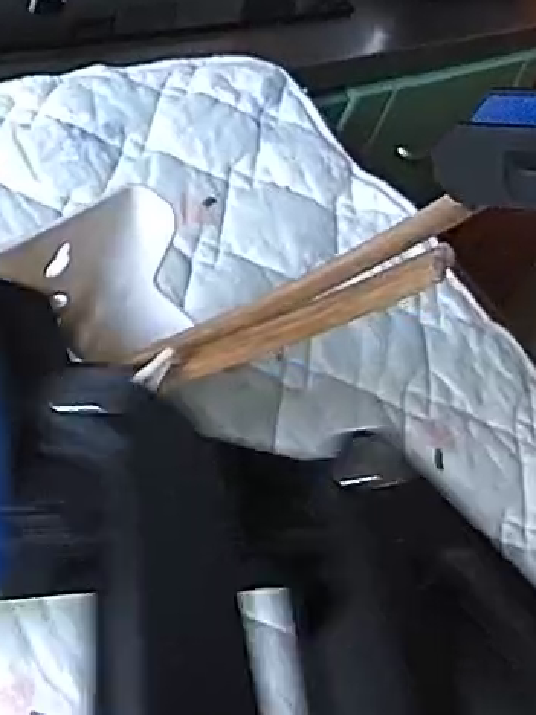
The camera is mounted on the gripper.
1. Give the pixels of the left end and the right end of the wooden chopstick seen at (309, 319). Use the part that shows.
(162, 374) and (452, 256)
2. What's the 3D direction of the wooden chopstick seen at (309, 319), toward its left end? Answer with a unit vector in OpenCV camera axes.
[-0.67, 0.21, 0.72]
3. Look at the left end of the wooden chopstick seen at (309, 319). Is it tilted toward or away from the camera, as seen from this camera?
Away from the camera
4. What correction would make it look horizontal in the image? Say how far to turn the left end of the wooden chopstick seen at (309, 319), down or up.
Turn it 22 degrees up
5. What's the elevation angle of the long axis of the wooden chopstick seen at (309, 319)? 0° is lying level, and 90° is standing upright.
62 degrees
